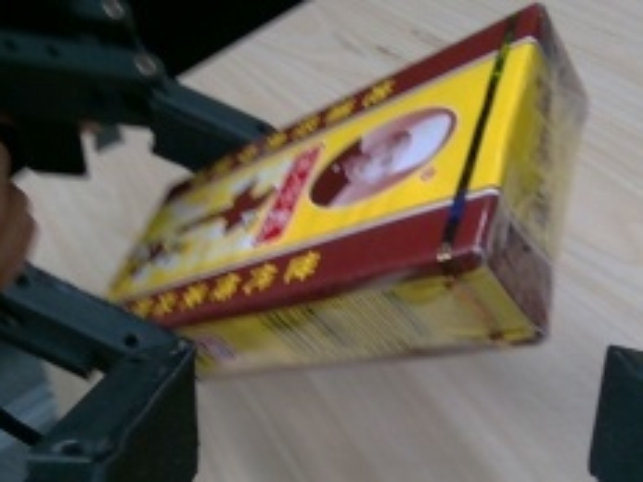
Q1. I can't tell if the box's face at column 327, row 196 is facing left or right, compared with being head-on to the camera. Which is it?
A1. Left.

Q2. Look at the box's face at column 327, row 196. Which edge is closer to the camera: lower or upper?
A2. Lower.

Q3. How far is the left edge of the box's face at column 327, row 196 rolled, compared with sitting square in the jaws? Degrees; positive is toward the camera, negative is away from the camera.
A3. -37

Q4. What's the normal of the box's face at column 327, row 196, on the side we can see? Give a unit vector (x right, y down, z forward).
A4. (-0.61, -0.57, -0.54)

